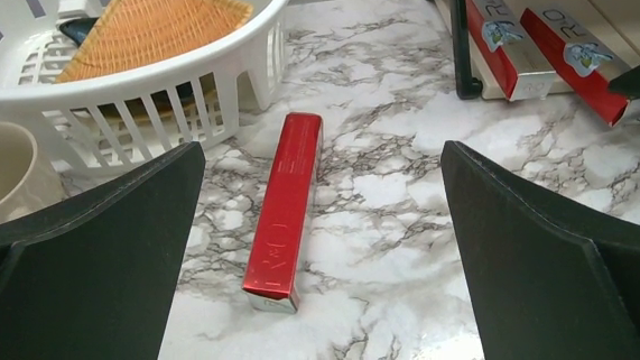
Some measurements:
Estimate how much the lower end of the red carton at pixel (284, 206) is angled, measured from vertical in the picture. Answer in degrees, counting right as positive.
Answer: -13
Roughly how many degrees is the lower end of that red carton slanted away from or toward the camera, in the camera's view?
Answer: 28° toward
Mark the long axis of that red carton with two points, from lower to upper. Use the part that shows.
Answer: (261, 309) and (305, 113)
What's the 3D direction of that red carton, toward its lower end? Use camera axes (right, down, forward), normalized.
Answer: x=-0.15, y=0.85, z=-0.50
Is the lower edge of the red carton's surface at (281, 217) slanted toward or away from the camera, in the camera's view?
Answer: toward
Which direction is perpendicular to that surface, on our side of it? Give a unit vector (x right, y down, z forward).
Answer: x=-0.01, y=-0.51, z=-0.86
